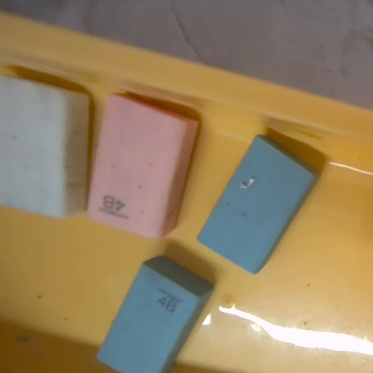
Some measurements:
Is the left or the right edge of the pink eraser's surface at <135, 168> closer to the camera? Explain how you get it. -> Normal (right, down, forward): (-0.55, 0.20, -0.81)
Result: right
